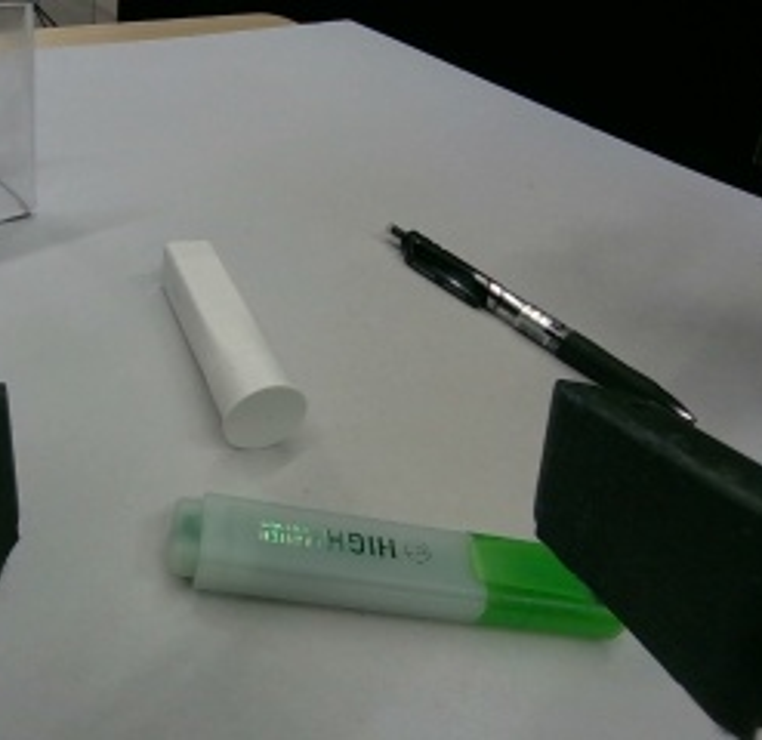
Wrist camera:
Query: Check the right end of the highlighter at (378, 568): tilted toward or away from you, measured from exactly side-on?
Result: away
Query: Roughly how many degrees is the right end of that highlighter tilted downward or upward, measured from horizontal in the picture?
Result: 9 degrees down
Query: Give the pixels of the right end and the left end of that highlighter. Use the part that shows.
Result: (622, 607) and (169, 534)
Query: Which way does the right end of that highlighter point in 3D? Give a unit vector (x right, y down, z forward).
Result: [0.94, 0.18, 0.28]
